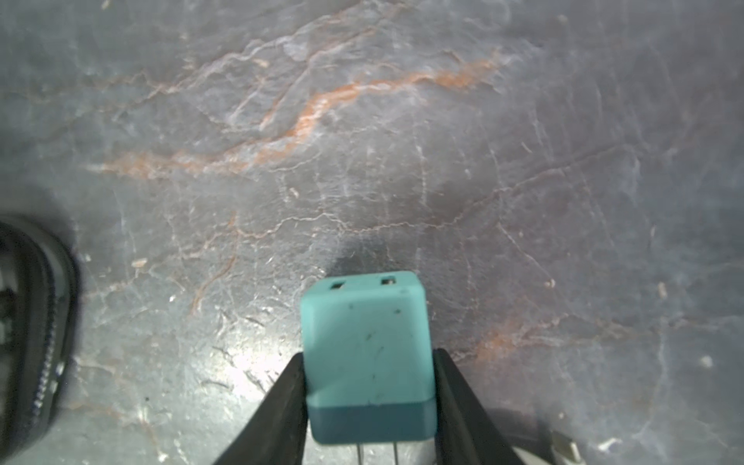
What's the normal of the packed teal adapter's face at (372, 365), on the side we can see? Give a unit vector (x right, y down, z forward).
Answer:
[-0.02, -0.02, -1.00]
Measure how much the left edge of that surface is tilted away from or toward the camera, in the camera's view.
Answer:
Away from the camera by 1°
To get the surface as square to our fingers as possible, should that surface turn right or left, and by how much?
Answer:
Turn it right by 3°
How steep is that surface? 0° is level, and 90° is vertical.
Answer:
4°
